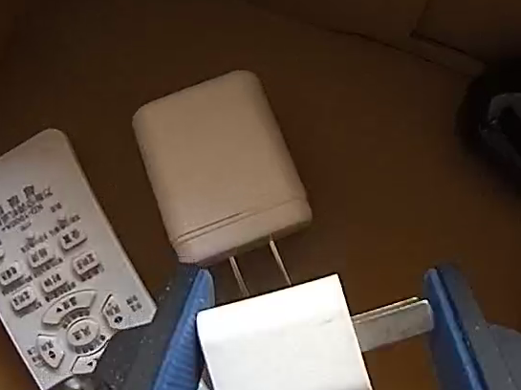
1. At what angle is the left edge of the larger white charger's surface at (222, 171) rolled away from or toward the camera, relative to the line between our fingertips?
Toward by 3°
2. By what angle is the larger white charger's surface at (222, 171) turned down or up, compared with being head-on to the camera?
Up by 12°
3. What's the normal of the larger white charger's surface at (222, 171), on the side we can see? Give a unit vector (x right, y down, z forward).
x=-0.04, y=-0.16, z=-0.99
